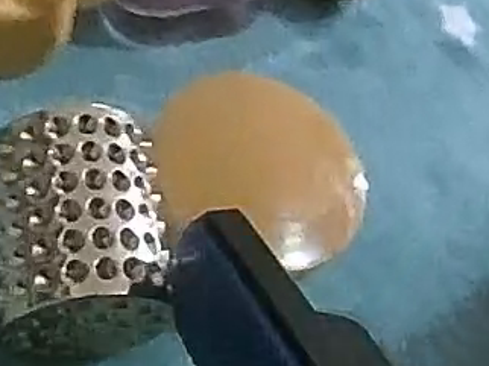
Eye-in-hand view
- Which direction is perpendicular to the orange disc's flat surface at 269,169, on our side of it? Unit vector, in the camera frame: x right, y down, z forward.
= x=0.42, y=-0.49, z=-0.76
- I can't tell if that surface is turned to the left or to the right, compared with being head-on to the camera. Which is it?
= Right.
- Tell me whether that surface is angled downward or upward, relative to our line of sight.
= Up.
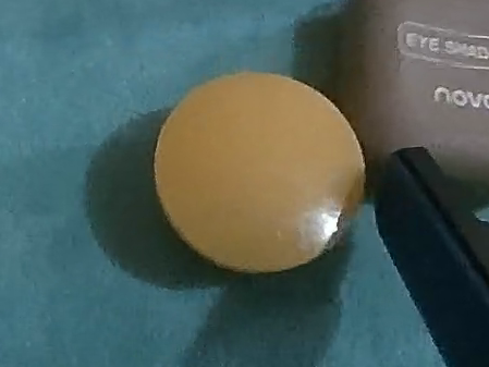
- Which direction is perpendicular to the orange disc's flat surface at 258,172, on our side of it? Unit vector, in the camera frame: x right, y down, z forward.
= x=0.20, y=-0.30, z=-0.93
